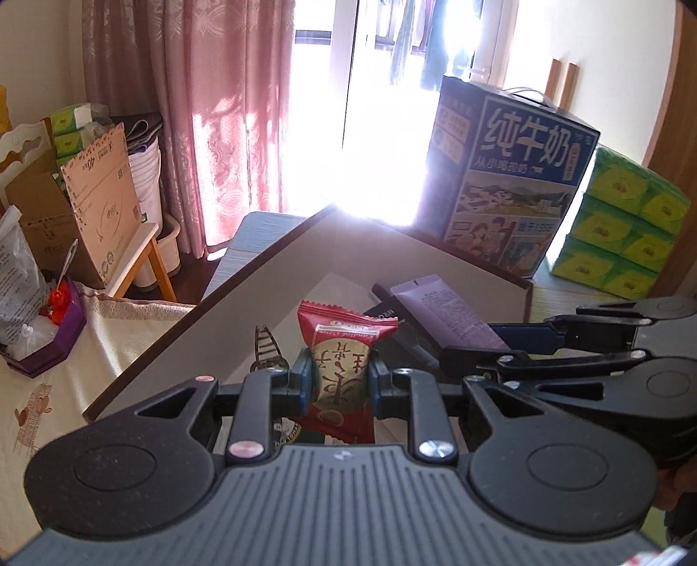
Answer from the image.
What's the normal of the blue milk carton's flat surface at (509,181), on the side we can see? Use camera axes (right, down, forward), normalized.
(0.19, 0.70, -0.69)
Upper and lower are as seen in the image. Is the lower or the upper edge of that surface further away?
Lower
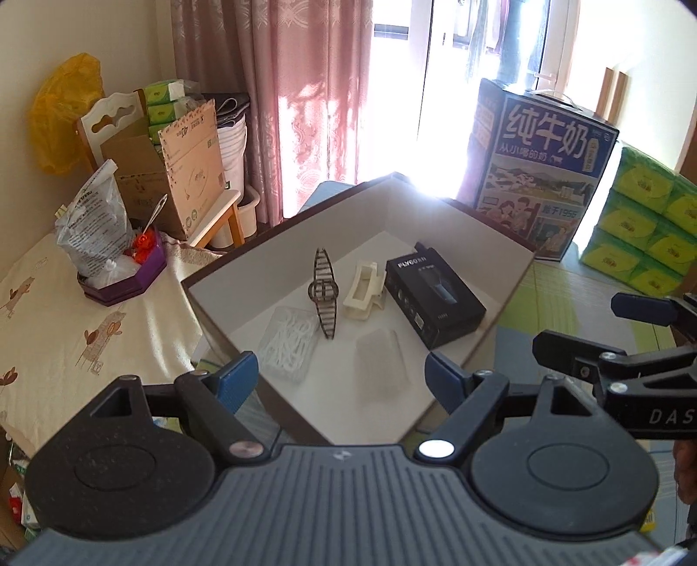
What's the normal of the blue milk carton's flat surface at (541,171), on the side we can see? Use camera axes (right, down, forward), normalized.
(-0.04, 0.73, -0.69)
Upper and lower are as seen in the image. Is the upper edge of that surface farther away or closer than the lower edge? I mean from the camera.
Closer
